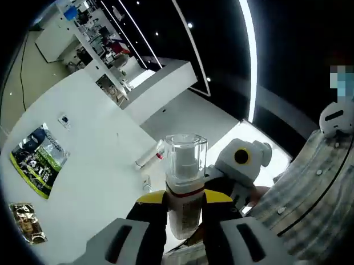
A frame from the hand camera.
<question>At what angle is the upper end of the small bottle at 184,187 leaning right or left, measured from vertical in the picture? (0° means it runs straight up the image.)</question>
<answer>right by 2°</answer>
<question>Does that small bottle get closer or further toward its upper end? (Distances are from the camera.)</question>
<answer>closer</answer>
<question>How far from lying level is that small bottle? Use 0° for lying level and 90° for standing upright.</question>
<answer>41°</answer>
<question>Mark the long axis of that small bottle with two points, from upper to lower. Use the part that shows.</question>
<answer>186,134 and 182,239</answer>
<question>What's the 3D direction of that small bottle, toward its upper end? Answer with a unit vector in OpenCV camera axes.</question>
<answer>[0.02, -0.99, -0.10]</answer>
